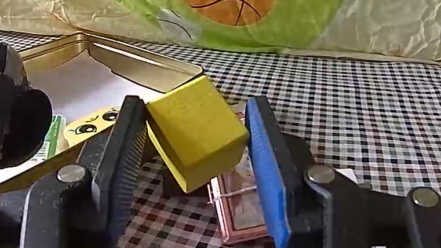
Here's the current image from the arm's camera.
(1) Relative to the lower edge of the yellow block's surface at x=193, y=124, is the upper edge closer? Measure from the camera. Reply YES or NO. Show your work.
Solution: Normal (right, down, forward): (0.07, -0.37, -0.93)
Result: NO
